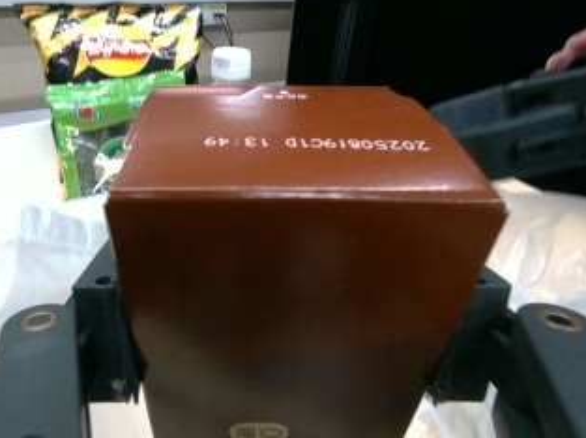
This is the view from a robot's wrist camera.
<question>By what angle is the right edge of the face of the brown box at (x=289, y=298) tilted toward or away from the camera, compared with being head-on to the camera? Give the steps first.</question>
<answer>Normal (right, down, forward): x=0.09, y=0.63, z=-0.77
Result: Away from the camera by 7°.</answer>
